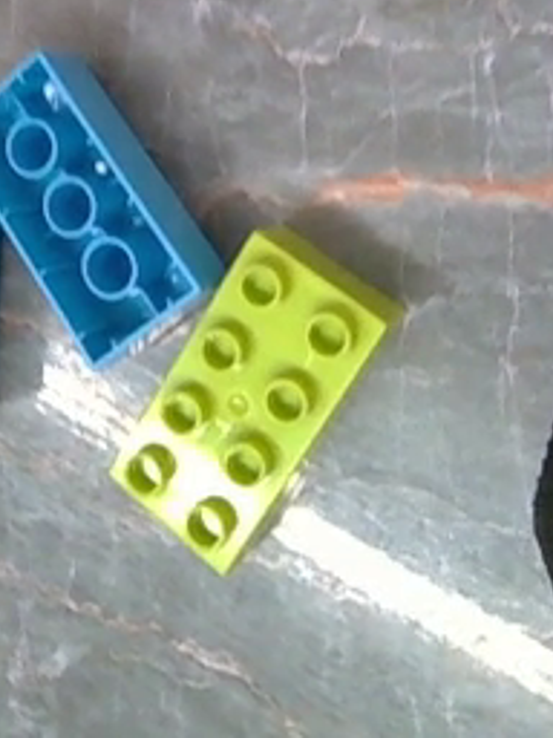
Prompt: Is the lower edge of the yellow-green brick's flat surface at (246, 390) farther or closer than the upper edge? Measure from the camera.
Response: farther

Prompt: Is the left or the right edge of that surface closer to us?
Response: right

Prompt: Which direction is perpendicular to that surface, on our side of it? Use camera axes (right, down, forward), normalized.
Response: (-0.32, 0.20, -0.93)

